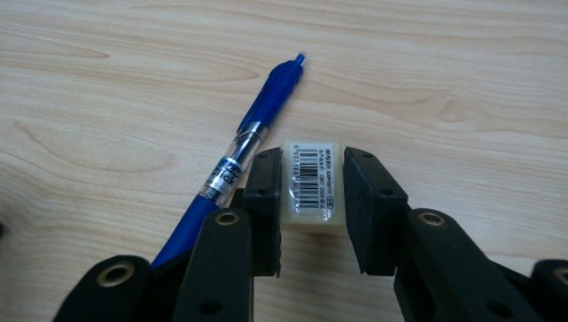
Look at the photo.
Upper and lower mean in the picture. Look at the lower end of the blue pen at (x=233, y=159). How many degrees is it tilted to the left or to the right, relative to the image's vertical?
32 degrees left.
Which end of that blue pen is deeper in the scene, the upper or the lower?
Upper.
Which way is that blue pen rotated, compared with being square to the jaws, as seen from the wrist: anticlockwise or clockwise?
Clockwise.
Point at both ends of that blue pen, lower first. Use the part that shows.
(x=163, y=273) and (x=300, y=52)
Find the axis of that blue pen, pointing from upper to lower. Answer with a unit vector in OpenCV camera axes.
[-0.43, 0.80, -0.41]
